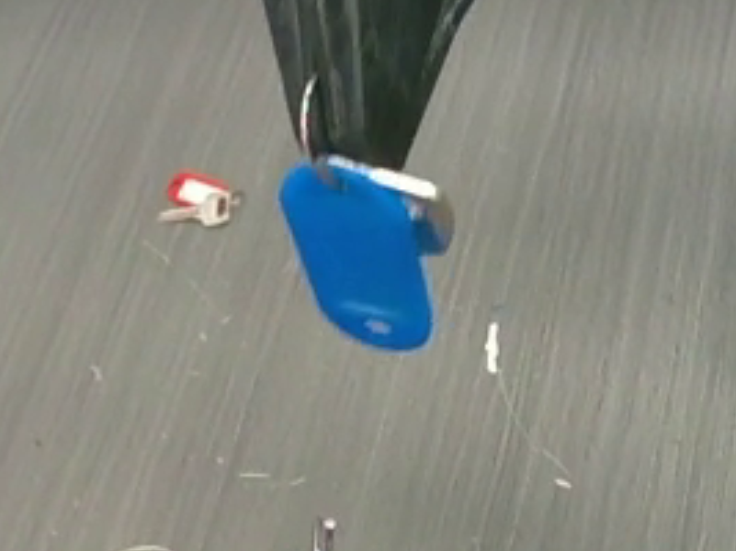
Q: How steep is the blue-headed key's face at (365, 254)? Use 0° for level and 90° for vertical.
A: 72 deg
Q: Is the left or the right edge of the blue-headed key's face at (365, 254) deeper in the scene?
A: Left
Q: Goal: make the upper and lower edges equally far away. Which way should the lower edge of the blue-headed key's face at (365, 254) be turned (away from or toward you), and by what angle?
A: Turn it toward me by 39 deg
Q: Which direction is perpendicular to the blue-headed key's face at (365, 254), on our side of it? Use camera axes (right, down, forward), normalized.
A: x=-0.27, y=0.62, z=-0.74
